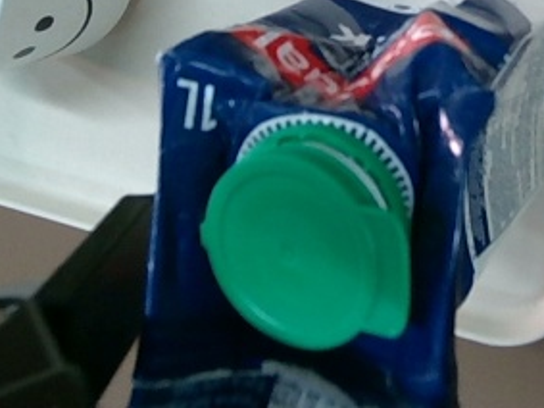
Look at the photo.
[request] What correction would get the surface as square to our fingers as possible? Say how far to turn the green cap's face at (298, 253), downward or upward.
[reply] Turn it 7° downward.
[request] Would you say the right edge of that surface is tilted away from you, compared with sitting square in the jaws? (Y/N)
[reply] N
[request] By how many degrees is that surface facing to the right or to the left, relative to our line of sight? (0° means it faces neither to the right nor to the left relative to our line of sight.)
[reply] 26° to the left.
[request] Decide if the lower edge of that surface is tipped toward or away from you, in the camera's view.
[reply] Away from me.
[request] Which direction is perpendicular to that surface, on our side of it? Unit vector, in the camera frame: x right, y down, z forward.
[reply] [-0.44, 0.30, -0.84]
